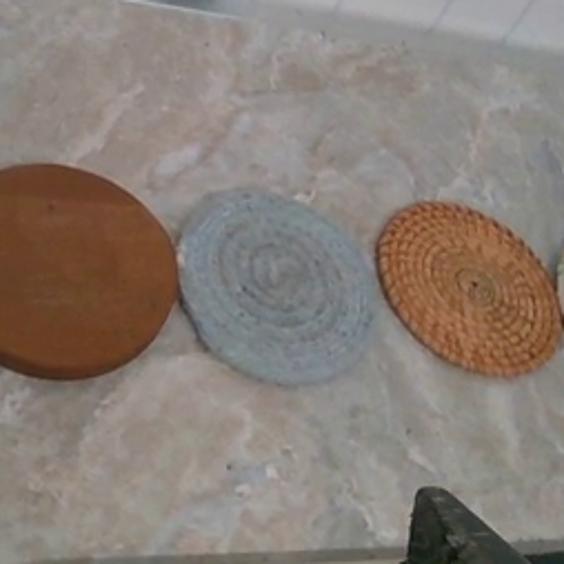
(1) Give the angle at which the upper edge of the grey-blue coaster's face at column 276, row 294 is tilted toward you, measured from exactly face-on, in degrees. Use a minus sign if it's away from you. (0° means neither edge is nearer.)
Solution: -34
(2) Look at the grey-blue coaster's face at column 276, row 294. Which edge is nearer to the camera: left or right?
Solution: The left edge
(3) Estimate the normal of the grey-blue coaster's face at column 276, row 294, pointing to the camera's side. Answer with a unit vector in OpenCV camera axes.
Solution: [0.37, -0.53, -0.76]
